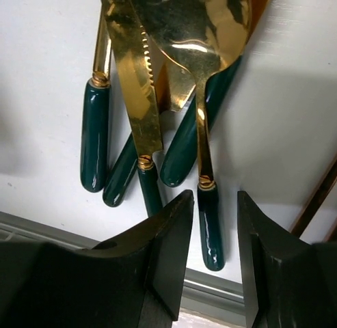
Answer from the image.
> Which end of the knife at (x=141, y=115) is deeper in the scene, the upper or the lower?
The lower end.
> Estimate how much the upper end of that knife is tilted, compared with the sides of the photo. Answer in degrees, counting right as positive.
-8
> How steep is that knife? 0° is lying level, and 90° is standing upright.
2°.
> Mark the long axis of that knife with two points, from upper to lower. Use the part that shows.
(x=126, y=0) and (x=154, y=214)
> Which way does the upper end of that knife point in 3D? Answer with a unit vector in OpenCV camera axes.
(-0.05, -0.76, -0.65)
